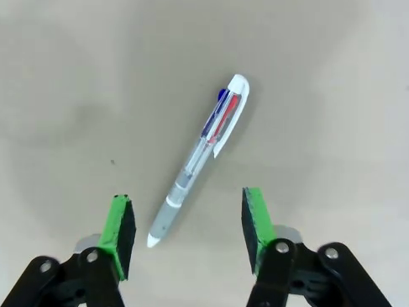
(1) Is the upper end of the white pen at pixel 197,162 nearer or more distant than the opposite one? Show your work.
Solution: Ends: upper 246,78; lower 146,245
Axis, lower to upper (right, down, forward): [0.46, -0.76, -0.46]
Result: nearer
